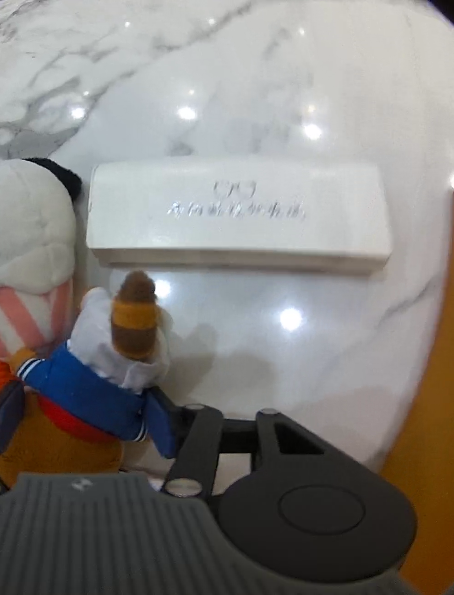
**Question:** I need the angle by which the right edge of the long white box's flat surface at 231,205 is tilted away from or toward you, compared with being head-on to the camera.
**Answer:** toward me by 3 degrees

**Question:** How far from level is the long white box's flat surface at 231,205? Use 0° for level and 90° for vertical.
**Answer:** 7 degrees

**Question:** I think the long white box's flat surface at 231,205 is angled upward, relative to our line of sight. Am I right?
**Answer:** yes

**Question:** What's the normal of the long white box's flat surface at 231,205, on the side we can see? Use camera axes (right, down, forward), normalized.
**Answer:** [-0.04, -0.29, -0.96]

